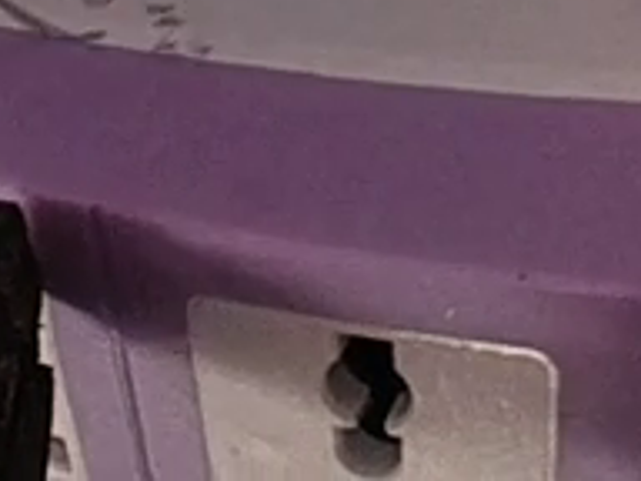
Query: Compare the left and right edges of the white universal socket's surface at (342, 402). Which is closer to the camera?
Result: The right edge.
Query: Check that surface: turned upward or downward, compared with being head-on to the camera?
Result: Downward.
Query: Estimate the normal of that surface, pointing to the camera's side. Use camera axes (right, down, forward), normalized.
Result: (-0.33, 0.54, -0.77)
